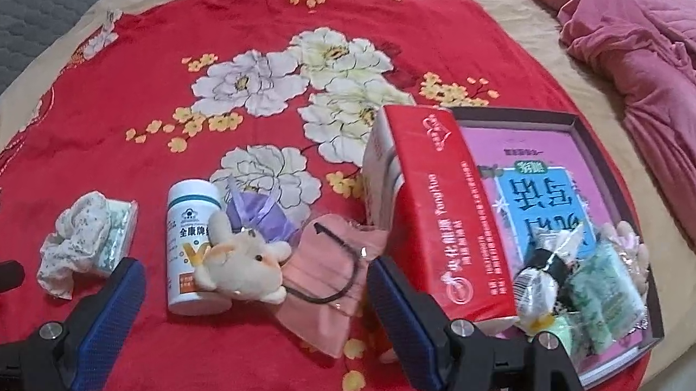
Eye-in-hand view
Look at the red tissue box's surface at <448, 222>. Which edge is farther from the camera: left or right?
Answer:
the right edge
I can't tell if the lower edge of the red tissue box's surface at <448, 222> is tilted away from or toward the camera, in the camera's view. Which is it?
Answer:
toward the camera
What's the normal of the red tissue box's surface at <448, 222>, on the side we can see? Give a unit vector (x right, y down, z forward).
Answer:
x=0.14, y=-0.58, z=-0.80
